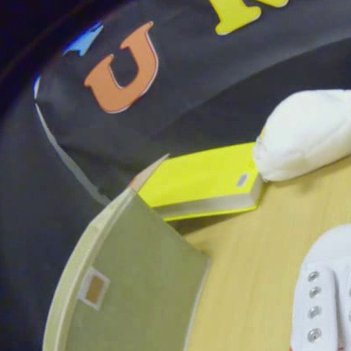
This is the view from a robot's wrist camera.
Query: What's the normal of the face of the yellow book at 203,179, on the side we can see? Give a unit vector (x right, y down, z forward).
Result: [-0.39, -0.78, -0.49]
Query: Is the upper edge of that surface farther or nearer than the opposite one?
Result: farther
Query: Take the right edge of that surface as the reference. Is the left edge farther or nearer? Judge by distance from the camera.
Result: farther
